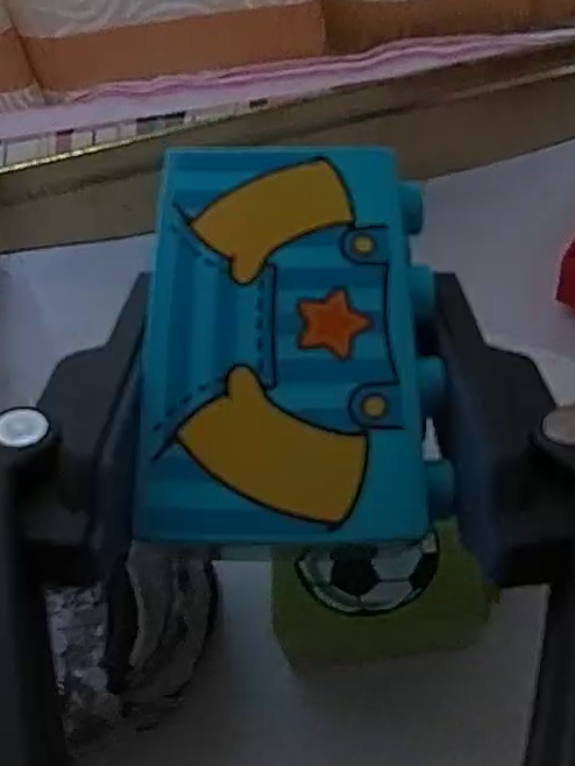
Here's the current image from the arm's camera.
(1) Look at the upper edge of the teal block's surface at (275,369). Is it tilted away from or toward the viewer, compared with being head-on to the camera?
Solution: away
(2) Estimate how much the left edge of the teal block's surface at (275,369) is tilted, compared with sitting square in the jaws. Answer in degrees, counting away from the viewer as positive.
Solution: 0
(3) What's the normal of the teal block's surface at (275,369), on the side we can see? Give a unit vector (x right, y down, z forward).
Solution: x=0.00, y=-0.32, z=-0.95
